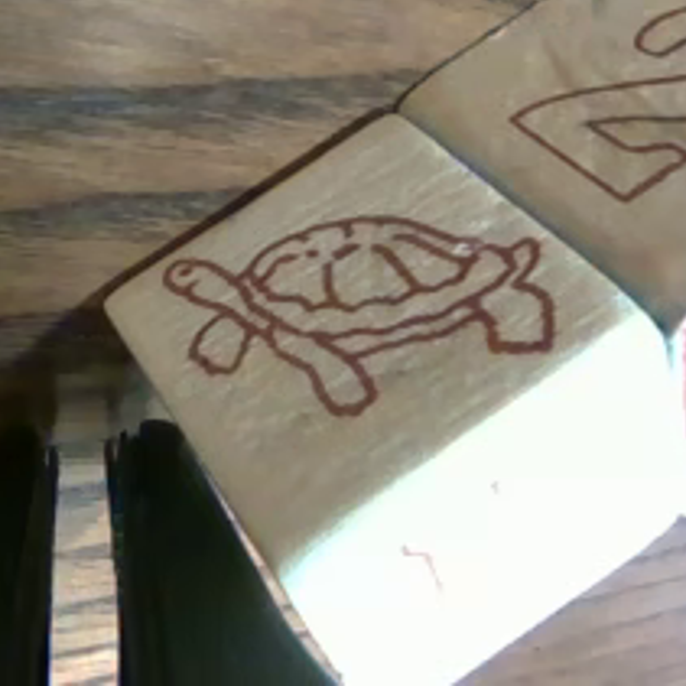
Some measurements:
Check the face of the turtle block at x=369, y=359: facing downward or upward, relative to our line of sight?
Up
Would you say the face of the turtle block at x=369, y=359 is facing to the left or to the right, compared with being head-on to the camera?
Left
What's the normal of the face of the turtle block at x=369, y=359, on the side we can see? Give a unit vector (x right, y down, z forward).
(-0.17, -0.52, -0.84)
